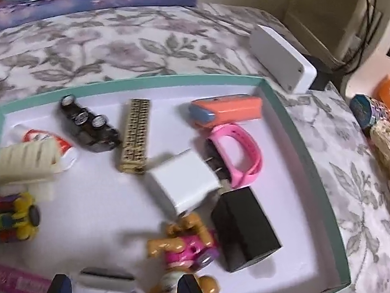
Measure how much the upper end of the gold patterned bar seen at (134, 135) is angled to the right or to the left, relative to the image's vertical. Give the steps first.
Ends: upper (137, 98); lower (132, 173)
Result: 4° to the right
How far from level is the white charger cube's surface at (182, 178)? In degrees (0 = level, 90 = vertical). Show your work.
Normal (right, down, forward): [0.20, -0.59, -0.79]
Up: [0.18, -0.59, -0.78]
Result: 1°
